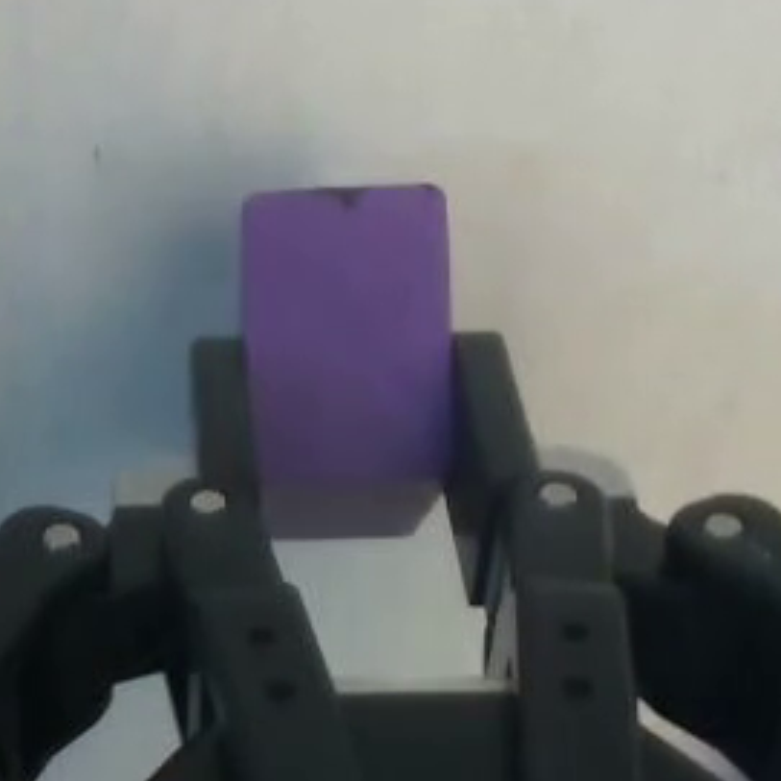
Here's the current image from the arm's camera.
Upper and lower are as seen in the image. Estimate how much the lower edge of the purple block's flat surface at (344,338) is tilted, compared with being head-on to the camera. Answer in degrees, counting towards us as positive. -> 13
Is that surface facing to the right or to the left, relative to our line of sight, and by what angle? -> to the right by 1 degree
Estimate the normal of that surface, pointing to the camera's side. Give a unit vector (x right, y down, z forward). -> (0.04, -0.19, -0.98)
